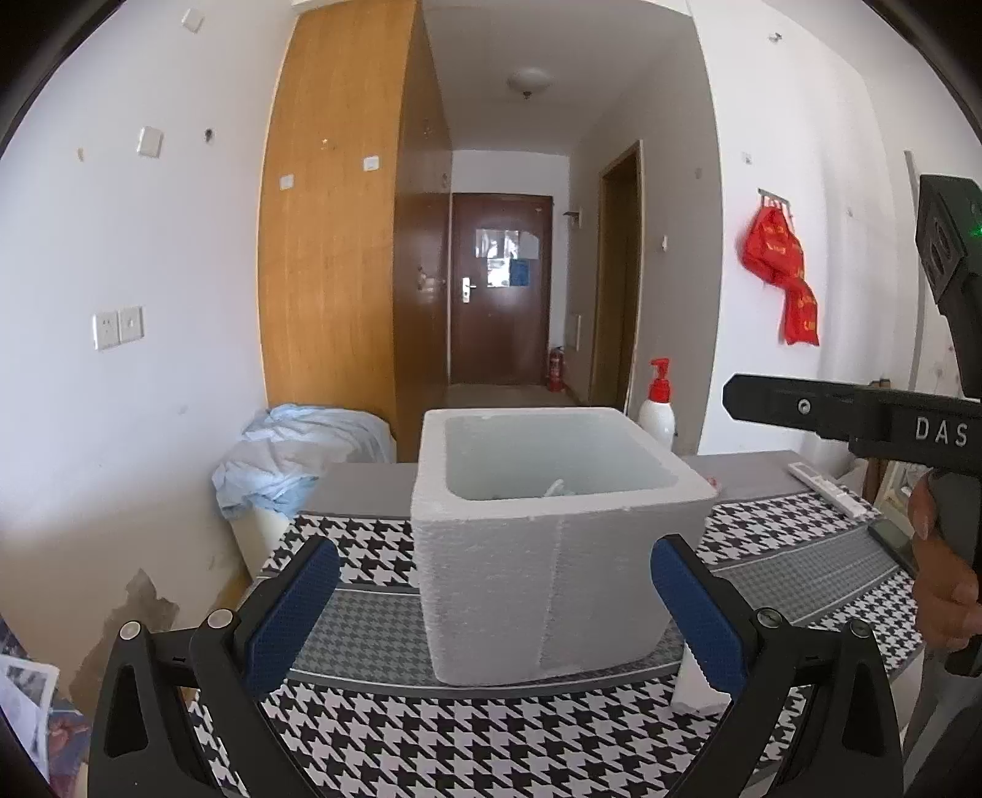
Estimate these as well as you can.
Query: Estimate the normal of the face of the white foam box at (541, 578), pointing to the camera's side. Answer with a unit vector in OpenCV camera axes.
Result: x=0.11, y=0.28, z=-0.95
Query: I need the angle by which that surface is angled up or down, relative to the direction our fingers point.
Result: 5 degrees down
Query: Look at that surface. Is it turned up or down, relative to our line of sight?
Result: down
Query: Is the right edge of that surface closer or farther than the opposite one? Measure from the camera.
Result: farther
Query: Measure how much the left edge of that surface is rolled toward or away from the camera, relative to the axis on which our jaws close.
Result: 6 degrees toward the camera
